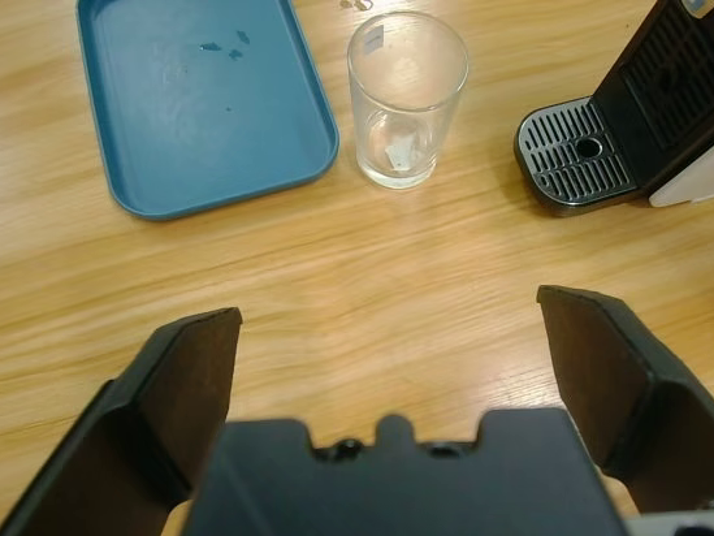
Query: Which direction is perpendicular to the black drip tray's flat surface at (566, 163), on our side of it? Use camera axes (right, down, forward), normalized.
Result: (-0.01, -0.35, -0.94)
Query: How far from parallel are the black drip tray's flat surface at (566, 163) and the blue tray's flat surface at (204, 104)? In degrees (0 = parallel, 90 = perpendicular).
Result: 1 degree
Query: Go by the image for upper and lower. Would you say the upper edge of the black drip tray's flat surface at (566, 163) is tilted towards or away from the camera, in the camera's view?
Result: Away from the camera
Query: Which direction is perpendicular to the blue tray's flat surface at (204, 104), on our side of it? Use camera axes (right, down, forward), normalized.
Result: (-0.01, -0.36, -0.93)
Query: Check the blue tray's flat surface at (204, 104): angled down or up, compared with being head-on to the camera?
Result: Up
